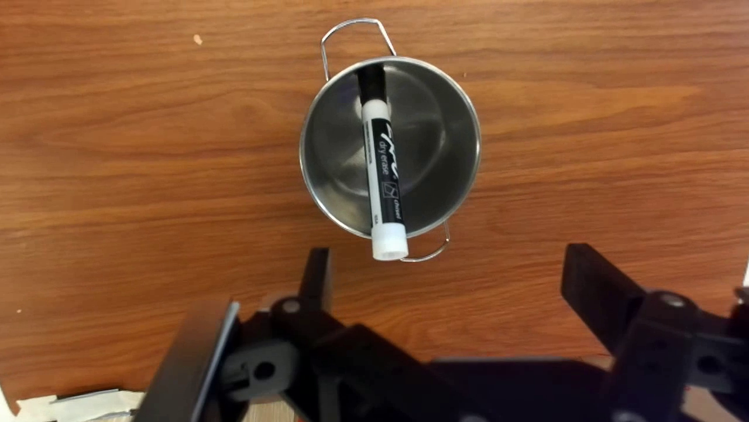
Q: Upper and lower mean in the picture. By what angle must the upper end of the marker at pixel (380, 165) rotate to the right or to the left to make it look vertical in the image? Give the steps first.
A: Ends: upper (369, 64); lower (391, 260)
Result: turn it right by 6°
